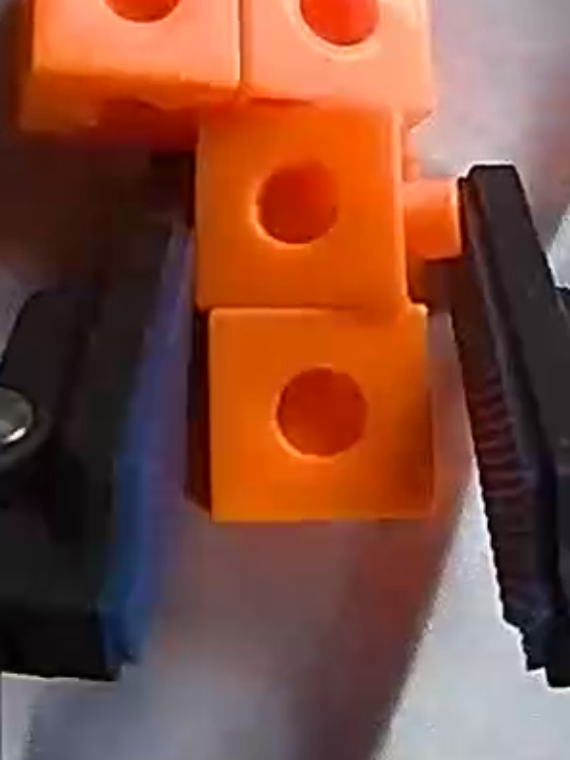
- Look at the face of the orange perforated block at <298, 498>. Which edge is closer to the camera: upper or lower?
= The upper edge
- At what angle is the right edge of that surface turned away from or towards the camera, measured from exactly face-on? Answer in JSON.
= {"direction": "away", "degrees": 2}
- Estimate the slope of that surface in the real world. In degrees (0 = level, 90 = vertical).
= 16 deg
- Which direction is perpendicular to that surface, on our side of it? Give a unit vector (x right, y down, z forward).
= (0.03, 0.15, -0.99)
